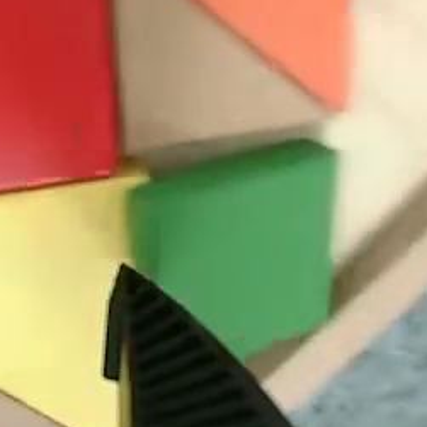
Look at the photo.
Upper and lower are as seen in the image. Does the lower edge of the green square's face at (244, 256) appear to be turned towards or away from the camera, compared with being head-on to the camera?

Away from the camera

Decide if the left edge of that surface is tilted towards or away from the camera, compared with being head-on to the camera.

Towards the camera

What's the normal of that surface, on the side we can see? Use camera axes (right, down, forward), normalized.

[0.35, 0.50, -0.79]

